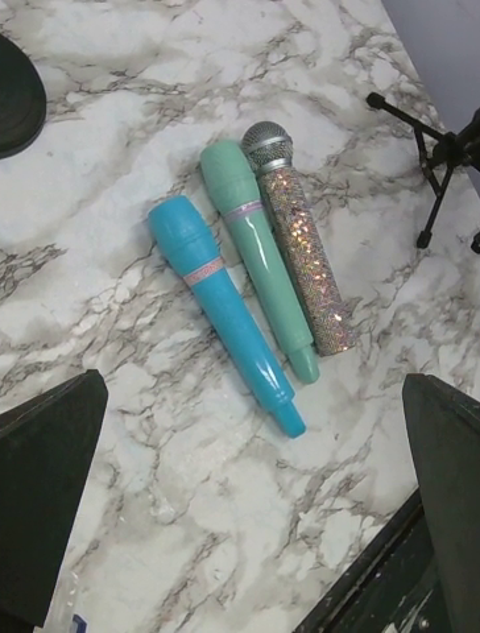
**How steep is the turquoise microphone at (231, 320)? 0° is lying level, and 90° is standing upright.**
5°

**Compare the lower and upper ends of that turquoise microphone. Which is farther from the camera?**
lower

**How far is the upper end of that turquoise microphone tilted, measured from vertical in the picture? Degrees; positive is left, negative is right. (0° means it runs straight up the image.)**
30

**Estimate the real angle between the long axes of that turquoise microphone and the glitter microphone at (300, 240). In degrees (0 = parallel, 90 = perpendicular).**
12°

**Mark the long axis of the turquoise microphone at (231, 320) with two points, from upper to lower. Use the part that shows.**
(163, 202) and (298, 435)

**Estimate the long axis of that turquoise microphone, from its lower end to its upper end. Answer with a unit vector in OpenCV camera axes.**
(-0.49, -0.86, -0.16)

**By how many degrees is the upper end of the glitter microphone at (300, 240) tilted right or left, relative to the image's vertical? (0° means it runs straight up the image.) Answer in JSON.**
{"direction": "left", "degrees": 20}

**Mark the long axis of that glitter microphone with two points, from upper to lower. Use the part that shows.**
(258, 123) and (339, 351)

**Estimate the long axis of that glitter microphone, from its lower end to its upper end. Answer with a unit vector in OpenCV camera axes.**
(-0.34, -0.94, -0.02)

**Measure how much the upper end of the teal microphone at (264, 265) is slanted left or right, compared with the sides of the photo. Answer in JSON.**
{"direction": "left", "degrees": 23}

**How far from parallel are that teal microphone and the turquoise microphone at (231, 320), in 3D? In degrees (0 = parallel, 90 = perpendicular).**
8°

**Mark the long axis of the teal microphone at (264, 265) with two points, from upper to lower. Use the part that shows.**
(214, 143) and (312, 382)

